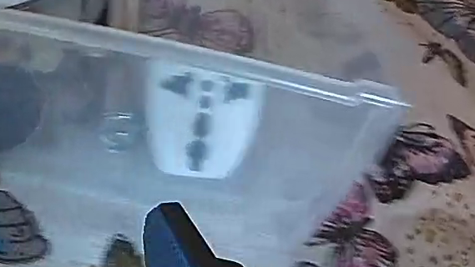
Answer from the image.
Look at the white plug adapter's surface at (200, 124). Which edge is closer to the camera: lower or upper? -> upper
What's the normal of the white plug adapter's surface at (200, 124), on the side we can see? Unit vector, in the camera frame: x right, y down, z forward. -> [-0.06, 0.80, -0.59]
